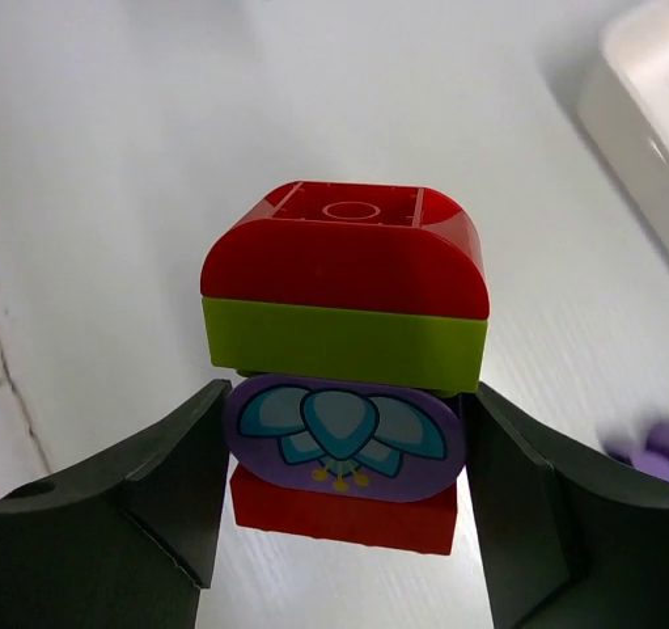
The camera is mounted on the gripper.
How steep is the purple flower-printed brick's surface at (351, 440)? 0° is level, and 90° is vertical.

30°

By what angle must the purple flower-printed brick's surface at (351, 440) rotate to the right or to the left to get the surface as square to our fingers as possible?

turn it to the right by 9°

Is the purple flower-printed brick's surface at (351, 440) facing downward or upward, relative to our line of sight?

downward

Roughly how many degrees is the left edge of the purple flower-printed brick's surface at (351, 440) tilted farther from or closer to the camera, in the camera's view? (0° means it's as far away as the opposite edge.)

farther from the camera by 11°

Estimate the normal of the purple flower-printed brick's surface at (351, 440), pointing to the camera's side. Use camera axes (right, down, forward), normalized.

x=-0.17, y=0.42, z=-0.89

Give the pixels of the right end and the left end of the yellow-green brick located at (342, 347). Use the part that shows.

(484, 360) and (199, 332)

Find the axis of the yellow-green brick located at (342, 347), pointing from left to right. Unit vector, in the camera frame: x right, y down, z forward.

x=0.99, y=0.09, z=-0.14

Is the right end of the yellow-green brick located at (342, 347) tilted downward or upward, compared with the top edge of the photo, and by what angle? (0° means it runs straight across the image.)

downward by 6°

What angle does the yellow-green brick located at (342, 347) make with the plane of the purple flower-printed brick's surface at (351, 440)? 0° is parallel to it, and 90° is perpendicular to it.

0°

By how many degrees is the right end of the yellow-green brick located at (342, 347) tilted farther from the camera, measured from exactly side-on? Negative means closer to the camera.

-8

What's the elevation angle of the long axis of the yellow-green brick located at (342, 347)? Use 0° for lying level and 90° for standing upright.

3°

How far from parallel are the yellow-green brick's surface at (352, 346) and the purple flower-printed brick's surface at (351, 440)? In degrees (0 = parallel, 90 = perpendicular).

3°

